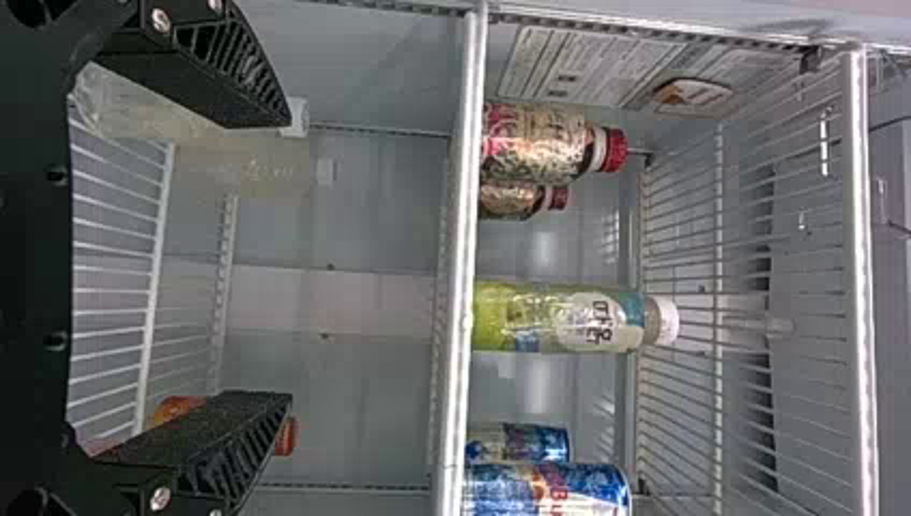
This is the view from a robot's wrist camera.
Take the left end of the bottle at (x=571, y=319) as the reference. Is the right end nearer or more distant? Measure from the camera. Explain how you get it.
Ends: right (x=677, y=318); left (x=474, y=320)
Axis, left to right (right, down, forward): [1.00, 0.01, 0.08]
Result: More distant.

